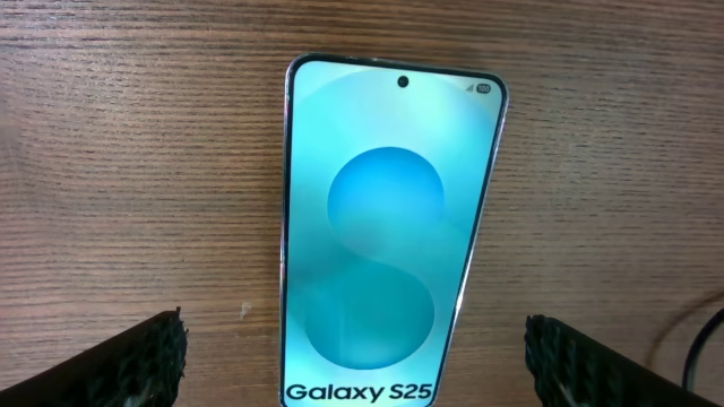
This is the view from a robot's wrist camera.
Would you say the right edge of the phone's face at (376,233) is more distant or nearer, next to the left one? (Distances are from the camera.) More distant
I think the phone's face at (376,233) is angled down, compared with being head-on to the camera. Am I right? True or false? True
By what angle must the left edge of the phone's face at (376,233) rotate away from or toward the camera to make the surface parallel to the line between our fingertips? Turn it 6° away from the camera
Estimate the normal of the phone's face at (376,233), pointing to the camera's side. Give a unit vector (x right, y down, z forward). [0.09, 0.35, -0.93]
